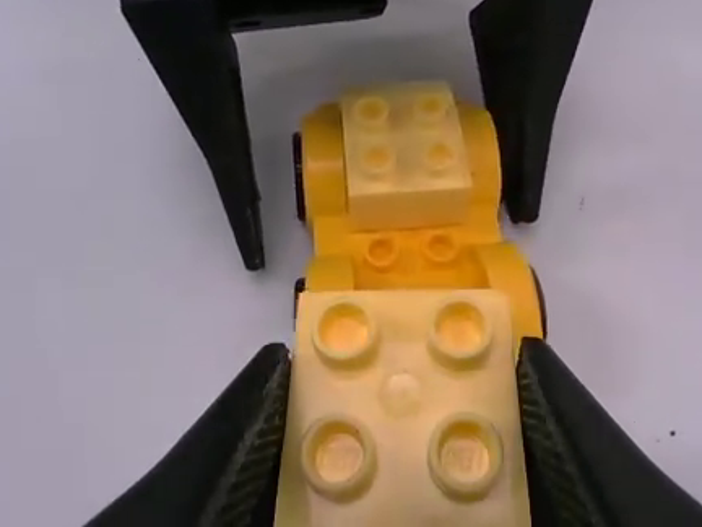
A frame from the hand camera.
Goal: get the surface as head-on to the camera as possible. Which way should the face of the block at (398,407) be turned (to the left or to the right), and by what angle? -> Turn it to the right by 2 degrees
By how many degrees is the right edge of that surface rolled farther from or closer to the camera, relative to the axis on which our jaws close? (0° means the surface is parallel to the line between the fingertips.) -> Closer to the camera by 1 degree
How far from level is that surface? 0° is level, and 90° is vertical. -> 8 degrees
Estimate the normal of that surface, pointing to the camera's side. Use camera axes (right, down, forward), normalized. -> [-0.10, -0.34, -0.94]
